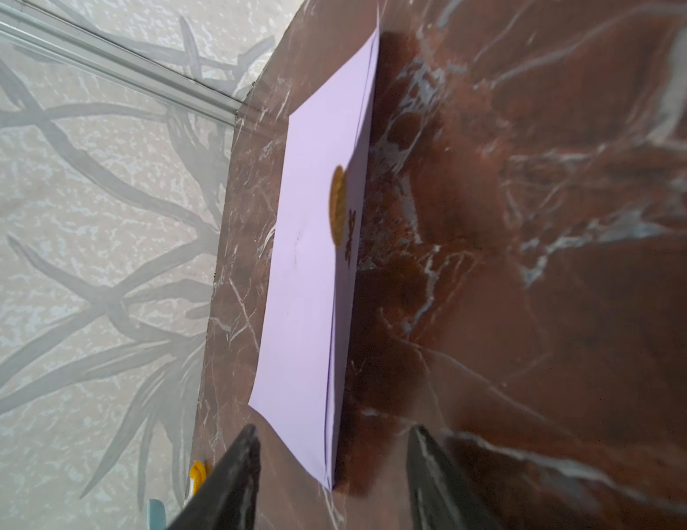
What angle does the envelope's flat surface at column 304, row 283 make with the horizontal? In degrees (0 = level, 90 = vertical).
1 degree

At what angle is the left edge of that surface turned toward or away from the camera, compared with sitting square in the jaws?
56 degrees away

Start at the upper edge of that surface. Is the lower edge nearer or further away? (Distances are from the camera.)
Nearer

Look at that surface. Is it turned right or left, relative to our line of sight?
Left

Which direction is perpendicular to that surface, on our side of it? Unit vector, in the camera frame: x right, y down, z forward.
[-0.81, -0.16, -0.56]

